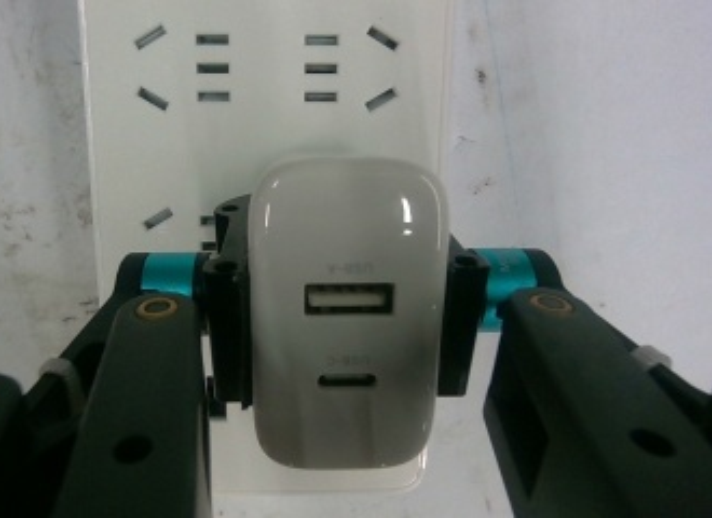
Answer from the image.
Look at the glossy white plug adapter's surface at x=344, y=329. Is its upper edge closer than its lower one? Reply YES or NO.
YES
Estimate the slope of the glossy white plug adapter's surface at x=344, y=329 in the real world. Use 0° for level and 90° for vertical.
2°.
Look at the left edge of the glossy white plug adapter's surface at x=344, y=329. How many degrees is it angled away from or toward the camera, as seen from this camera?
6° toward the camera.
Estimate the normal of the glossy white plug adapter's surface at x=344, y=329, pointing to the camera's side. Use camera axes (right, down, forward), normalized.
[0.13, 0.20, -0.97]
